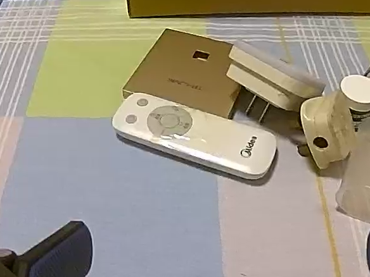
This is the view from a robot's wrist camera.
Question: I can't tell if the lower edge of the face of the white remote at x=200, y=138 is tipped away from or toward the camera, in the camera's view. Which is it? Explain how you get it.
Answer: Normal (right, down, forward): [-0.01, -0.62, -0.79]
Result: Toward

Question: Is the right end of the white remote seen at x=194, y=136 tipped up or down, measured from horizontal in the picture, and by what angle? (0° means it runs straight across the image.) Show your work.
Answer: Ends: right x=272, y=162; left x=115, y=108
Result: Down by 19 degrees

